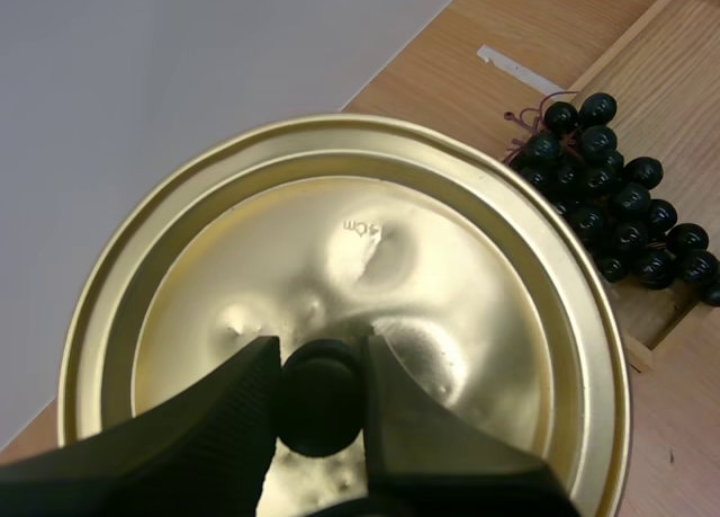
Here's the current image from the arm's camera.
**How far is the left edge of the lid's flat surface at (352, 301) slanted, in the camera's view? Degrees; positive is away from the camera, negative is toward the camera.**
7

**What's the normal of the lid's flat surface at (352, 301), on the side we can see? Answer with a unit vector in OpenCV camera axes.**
(-0.11, -0.06, -0.99)

